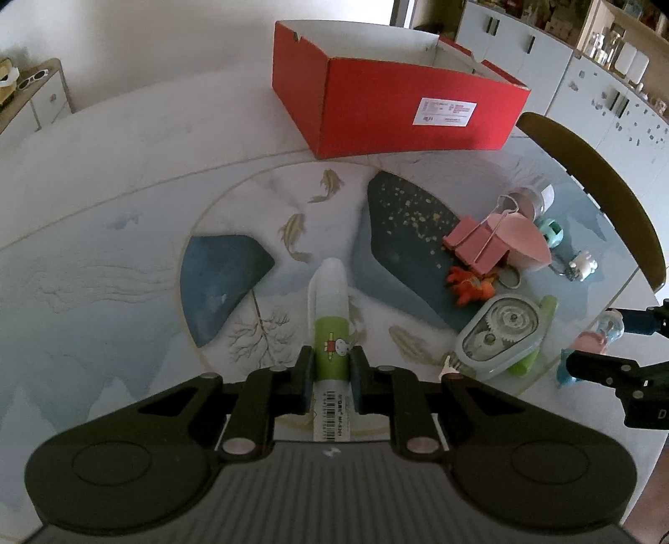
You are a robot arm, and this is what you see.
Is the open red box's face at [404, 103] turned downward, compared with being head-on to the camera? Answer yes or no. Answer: yes
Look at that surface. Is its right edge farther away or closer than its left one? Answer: farther away
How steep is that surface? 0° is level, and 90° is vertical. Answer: 86 deg
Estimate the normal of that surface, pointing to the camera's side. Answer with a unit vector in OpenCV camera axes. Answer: [0.34, 0.83, -0.44]
